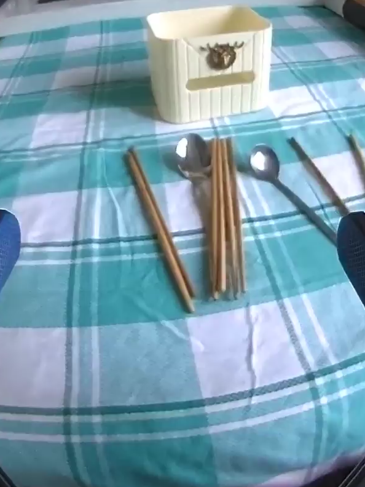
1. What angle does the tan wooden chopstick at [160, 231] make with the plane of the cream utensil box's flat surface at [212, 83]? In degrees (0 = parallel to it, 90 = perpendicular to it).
84°
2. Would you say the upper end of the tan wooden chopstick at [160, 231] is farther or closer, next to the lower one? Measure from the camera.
farther
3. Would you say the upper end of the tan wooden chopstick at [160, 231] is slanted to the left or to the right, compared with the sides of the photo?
to the left
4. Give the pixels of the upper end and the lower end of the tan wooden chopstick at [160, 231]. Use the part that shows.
[129, 149] and [194, 312]
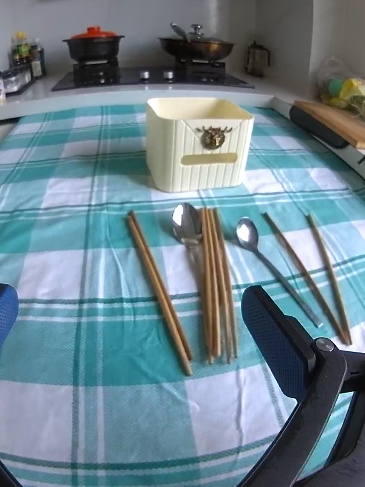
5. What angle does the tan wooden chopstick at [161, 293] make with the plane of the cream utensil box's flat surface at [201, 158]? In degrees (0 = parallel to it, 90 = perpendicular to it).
83°
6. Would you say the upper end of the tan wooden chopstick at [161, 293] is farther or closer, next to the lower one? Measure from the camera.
farther
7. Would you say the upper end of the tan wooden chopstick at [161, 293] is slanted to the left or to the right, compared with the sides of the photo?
to the left
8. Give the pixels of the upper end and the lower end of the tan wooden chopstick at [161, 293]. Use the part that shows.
[129, 212] and [193, 374]
